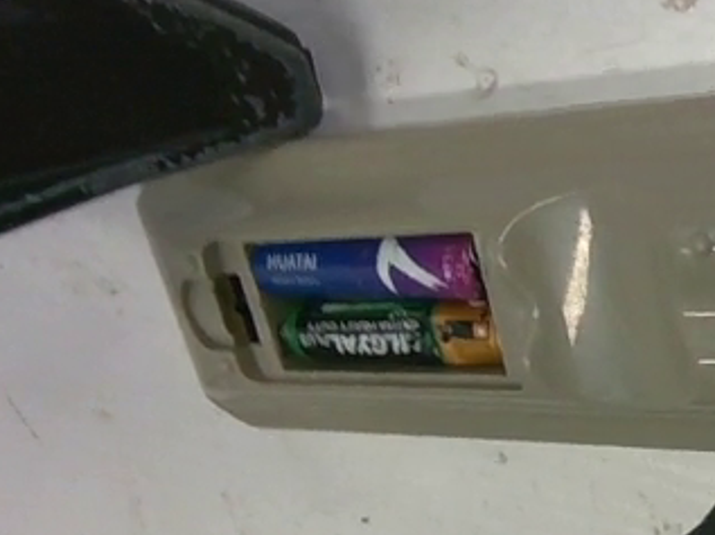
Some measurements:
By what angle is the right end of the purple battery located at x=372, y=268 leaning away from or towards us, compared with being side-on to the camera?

46° towards

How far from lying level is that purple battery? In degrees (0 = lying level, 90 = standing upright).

1°

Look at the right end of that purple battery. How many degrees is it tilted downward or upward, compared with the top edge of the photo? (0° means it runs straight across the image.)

2° up

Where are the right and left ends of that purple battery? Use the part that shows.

x=482, y=264 and x=253, y=273

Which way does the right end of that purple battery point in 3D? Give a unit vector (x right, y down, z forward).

[0.69, -0.04, -0.72]

